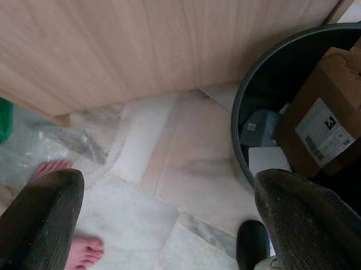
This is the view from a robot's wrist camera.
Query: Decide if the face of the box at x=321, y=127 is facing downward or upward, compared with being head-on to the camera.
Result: Down
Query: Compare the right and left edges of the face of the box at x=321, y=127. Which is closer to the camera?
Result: Right
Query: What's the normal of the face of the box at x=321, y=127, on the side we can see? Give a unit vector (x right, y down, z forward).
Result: (-0.94, 0.27, -0.18)
